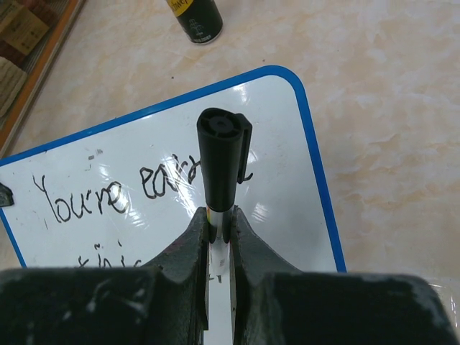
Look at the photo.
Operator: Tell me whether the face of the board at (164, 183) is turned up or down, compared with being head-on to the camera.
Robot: down
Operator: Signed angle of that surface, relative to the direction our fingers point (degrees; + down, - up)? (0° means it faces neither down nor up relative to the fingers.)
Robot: -36
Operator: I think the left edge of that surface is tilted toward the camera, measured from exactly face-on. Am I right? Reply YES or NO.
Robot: NO
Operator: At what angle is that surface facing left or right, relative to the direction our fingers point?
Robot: left by 22°
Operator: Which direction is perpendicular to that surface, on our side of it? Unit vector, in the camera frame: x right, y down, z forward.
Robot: (-0.30, 0.22, -0.93)
